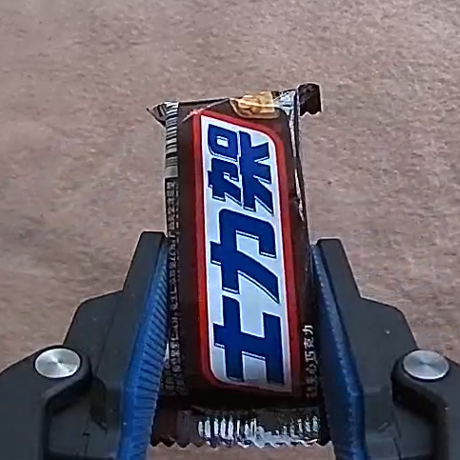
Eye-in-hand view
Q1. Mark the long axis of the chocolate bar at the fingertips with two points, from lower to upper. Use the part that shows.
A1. (242, 446) and (234, 86)

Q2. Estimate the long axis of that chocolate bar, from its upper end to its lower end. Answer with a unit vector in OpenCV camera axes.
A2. (0.02, 0.95, -0.31)

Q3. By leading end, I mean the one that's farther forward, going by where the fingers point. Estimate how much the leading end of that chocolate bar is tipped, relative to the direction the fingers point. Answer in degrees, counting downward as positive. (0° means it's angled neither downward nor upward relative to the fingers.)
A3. -44

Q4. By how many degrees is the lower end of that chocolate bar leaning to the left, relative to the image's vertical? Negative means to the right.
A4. -1

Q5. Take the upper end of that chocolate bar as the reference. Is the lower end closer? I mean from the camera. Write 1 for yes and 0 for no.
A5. 1

